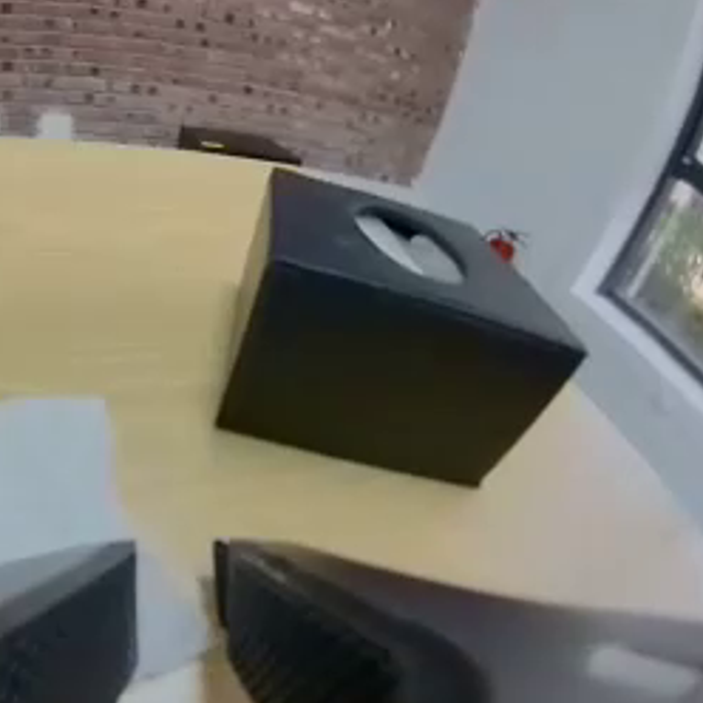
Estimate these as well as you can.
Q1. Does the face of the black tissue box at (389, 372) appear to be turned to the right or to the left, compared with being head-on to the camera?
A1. right

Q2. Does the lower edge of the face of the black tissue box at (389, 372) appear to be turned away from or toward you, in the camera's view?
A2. away

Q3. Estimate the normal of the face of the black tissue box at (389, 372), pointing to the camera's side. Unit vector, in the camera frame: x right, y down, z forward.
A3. x=0.13, y=0.58, z=-0.80

